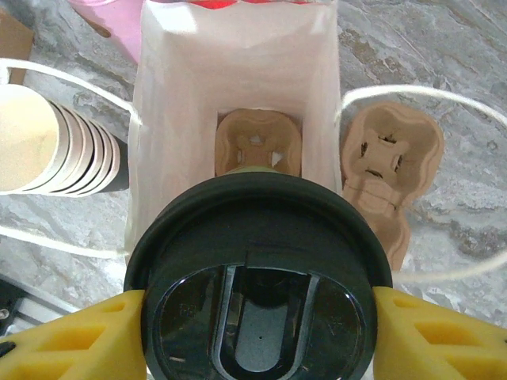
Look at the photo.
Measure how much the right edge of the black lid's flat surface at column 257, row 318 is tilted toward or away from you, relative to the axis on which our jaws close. 0°.
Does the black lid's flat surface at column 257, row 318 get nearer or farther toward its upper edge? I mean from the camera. Nearer.
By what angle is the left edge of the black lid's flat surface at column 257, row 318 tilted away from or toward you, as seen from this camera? Toward me by 1°.
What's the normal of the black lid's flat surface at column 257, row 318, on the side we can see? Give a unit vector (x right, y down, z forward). (0.01, 0.32, -0.95)
